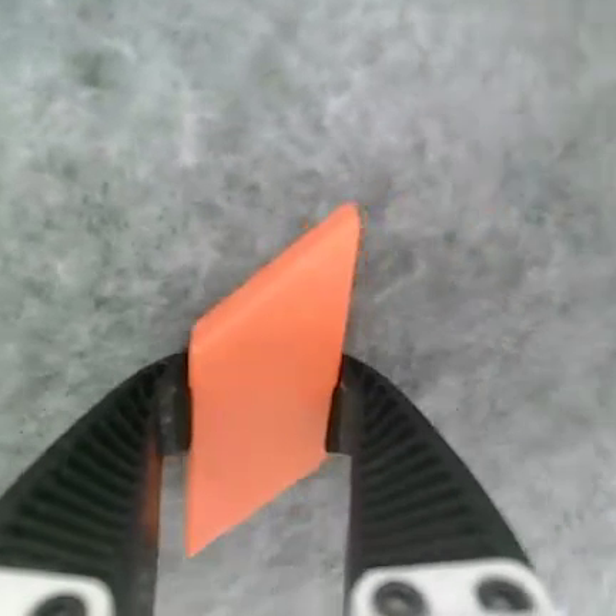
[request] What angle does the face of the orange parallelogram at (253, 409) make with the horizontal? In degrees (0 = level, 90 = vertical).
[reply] 2 degrees
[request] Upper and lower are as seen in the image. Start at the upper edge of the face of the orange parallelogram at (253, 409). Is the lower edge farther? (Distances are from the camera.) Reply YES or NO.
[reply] YES
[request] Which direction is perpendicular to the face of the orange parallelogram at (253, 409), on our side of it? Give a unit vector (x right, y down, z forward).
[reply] (0.18, 0.49, -0.86)
